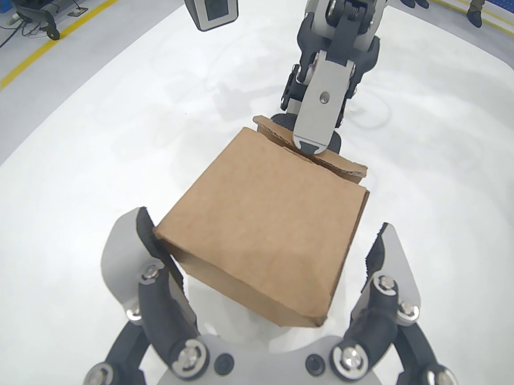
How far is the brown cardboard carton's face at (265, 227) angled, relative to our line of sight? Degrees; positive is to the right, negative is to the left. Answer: 6
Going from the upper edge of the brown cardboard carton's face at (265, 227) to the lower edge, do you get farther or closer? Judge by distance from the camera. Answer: closer
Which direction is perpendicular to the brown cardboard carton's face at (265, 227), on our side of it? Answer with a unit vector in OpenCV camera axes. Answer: [0.06, -0.51, -0.86]
